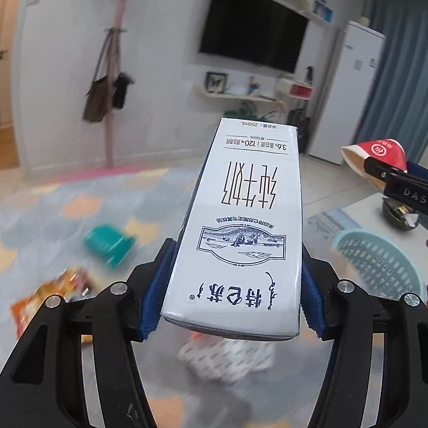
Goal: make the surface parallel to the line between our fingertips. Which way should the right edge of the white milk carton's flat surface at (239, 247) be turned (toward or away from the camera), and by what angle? Turn it 1 degree away from the camera.
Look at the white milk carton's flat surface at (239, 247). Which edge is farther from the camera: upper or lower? The upper edge.
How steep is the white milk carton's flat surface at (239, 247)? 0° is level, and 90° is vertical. 20 degrees.
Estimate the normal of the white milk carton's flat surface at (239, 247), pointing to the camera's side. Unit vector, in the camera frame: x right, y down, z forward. [-0.08, -0.56, -0.82]
